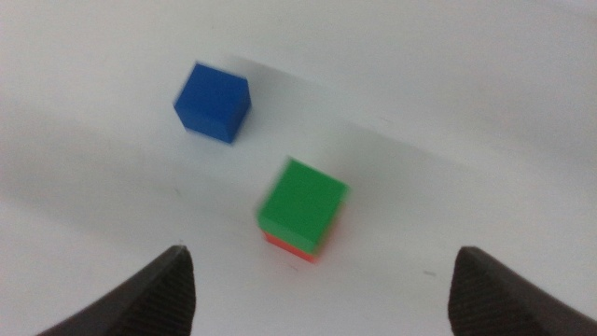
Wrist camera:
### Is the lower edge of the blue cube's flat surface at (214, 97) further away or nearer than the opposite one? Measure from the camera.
Nearer

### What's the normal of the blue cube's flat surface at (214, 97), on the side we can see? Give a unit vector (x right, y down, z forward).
[0.08, -0.34, -0.94]

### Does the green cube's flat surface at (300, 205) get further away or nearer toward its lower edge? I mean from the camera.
Nearer

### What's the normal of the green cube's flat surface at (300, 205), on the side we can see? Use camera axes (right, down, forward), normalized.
[0.00, -0.26, -0.96]

